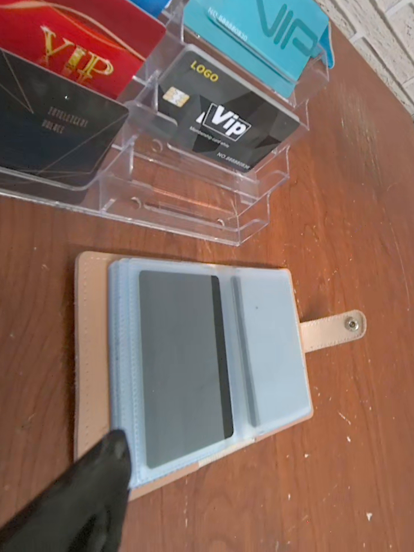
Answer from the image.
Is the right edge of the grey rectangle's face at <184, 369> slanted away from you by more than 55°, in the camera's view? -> no
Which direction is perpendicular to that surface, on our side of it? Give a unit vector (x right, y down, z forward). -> [0.65, -0.23, -0.72]
